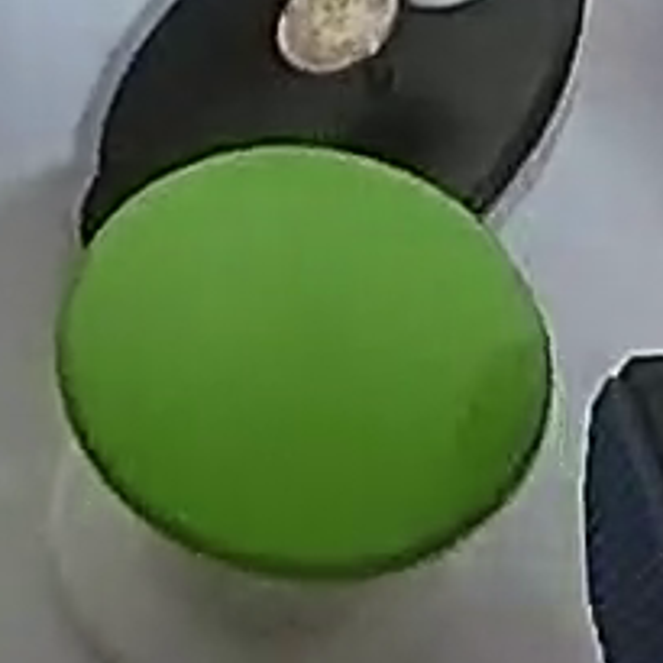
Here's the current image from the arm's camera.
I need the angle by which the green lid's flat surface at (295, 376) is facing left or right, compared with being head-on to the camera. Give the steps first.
Normal (right, down, forward): [0.15, -0.45, -0.88]
Result: Right by 9°.
